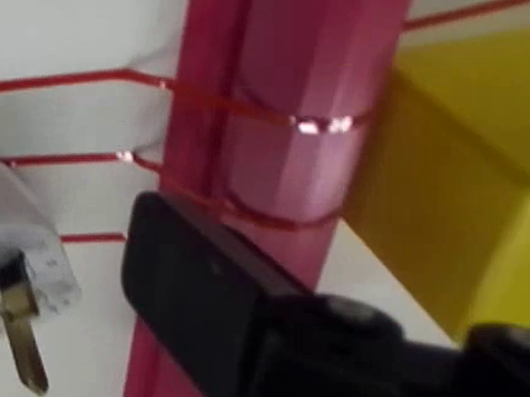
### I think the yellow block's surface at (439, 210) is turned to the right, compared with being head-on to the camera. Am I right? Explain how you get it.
Normal (right, down, forward): x=-0.87, y=0.18, z=-0.46
Result: Nope

